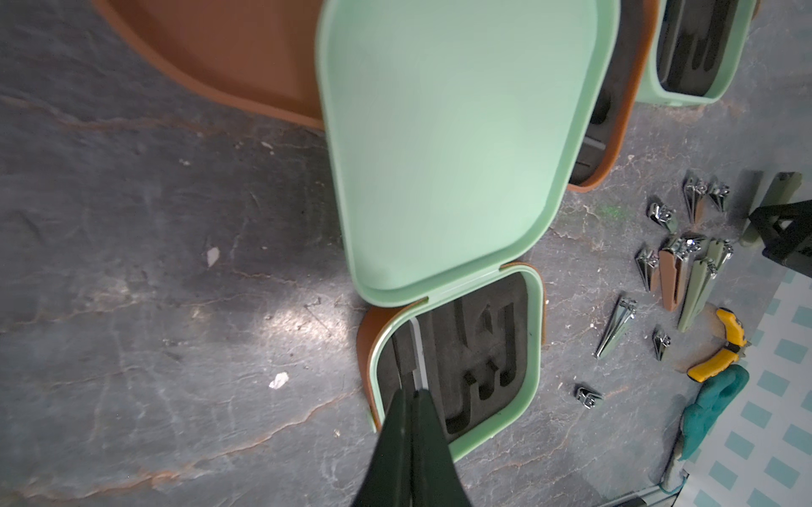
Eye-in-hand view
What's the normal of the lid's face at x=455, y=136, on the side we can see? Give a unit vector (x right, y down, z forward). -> [0.43, 0.57, -0.70]
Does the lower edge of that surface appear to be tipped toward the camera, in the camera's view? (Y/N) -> N
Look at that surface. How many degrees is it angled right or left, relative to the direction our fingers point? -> Right by 26°
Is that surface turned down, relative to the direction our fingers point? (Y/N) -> Y
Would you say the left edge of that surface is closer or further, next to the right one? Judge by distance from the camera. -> Closer
